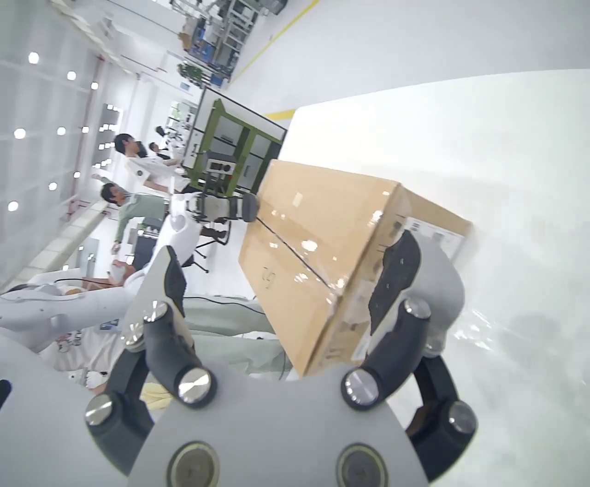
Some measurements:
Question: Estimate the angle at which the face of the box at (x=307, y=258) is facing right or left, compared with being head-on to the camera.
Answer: Left by 54 deg.

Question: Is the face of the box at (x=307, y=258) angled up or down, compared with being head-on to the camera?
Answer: Up.

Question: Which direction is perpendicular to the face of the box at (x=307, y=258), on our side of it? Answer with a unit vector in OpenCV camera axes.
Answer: (-0.83, -0.17, -0.53)

